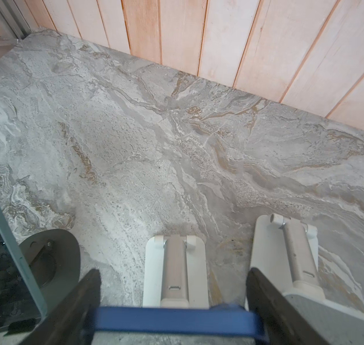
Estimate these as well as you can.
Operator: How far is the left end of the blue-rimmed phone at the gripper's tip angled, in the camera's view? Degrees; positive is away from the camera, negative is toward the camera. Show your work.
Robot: Ends: left (93, 318); right (262, 324)
Axis, right to left (right, down, forward): x=-1.00, y=-0.01, z=-0.02
Result: 0
